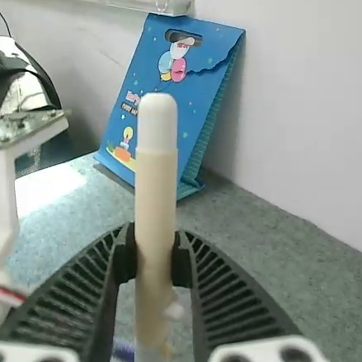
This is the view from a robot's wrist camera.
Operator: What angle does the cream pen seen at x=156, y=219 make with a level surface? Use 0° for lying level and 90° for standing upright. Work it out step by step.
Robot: Ends: upper x=159, y=93; lower x=152, y=361
Axis, lower to upper (right, down, forward): (0.04, -0.96, -0.27)
Up: (0.01, -0.82, -0.58)
Result: 70 degrees.
